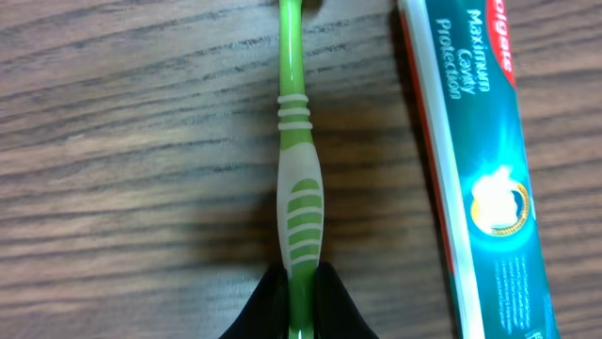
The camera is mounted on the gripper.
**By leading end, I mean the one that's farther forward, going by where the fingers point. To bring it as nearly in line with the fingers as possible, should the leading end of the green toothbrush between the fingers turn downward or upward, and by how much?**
turn it 66° downward

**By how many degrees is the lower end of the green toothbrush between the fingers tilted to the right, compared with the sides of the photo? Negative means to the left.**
3

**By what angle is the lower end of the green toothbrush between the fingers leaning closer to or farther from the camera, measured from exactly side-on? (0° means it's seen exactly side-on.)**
1° farther from the camera

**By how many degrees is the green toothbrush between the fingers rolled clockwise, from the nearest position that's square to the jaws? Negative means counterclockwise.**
-3

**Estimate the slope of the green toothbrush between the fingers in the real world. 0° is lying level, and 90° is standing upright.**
12°

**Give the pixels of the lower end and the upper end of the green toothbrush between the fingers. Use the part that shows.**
(x=305, y=338) and (x=289, y=0)

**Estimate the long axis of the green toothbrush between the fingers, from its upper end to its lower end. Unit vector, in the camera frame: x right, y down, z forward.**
x=0.05, y=1.00, z=0.02

